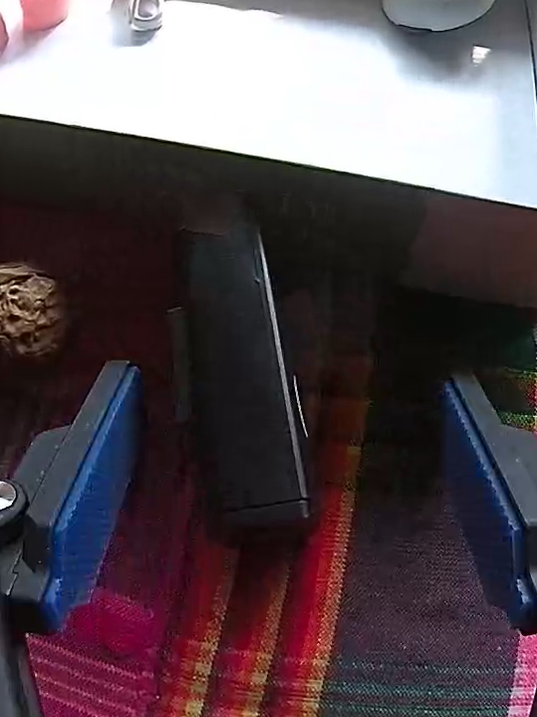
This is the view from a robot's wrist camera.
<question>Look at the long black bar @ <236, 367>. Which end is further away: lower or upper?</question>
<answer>the upper end</answer>
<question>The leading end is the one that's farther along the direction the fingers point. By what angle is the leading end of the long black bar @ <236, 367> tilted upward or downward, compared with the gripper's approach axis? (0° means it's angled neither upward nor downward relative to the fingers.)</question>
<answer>40° upward</answer>
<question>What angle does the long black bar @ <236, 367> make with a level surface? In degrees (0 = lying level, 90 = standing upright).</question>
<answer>3°</answer>
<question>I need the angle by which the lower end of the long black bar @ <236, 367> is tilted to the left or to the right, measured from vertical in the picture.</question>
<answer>10° to the right</answer>
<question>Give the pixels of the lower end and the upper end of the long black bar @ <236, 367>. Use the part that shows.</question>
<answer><268, 533> and <208, 199></answer>
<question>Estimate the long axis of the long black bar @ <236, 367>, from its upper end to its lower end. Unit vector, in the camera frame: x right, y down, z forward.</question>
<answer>(0.19, 0.91, -0.37)</answer>
